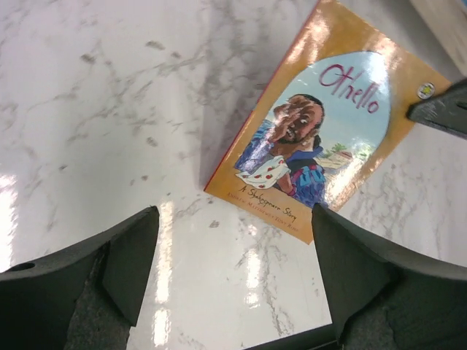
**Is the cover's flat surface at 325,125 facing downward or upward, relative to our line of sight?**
downward

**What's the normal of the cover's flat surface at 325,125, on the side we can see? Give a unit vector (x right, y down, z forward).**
(-0.05, 0.40, -0.92)

